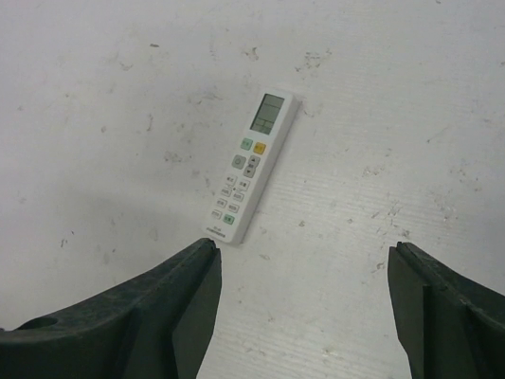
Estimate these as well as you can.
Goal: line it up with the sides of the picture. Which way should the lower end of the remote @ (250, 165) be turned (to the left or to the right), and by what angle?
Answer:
turn it 24 deg to the right
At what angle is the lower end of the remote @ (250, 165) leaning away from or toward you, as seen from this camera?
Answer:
7 deg toward me
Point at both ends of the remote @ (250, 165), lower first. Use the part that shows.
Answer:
(217, 239) and (284, 90)
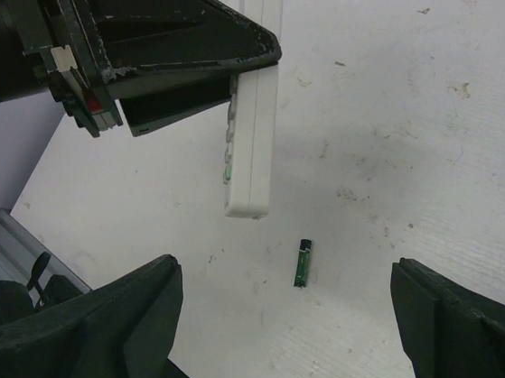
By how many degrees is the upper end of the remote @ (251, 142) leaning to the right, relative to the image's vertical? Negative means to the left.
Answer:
4
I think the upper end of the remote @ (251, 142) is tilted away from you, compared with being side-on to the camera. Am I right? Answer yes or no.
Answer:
yes
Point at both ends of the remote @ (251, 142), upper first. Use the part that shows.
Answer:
(256, 61) and (246, 218)
